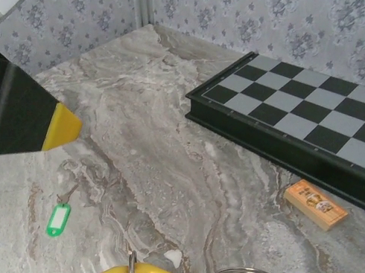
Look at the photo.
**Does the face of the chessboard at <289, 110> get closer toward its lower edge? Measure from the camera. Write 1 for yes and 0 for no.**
1

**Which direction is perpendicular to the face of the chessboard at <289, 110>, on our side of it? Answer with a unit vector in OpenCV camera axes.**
[0.00, -0.75, -0.66]

